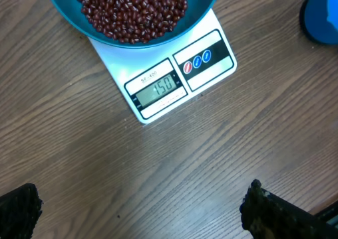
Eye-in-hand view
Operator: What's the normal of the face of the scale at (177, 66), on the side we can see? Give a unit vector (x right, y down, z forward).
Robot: x=0.21, y=0.20, z=-0.96
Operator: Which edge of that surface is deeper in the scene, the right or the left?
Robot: right
